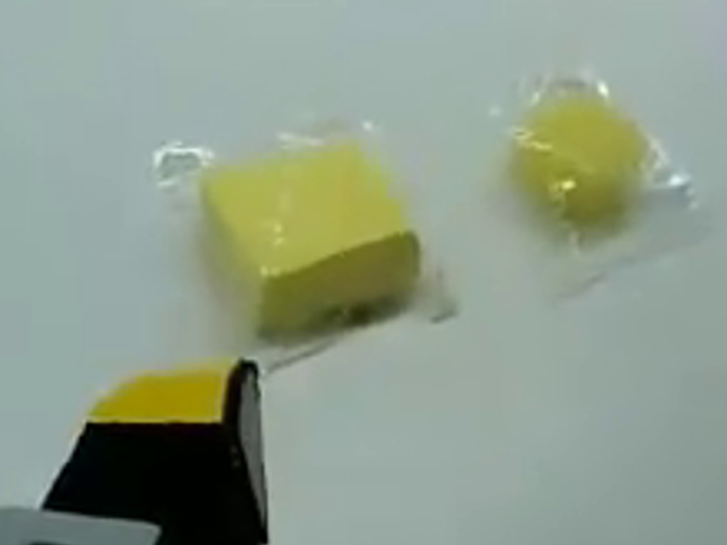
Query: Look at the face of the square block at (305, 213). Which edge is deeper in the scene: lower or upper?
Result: The upper edge
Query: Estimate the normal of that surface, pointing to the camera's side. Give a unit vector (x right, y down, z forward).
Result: (0.10, -0.66, -0.74)
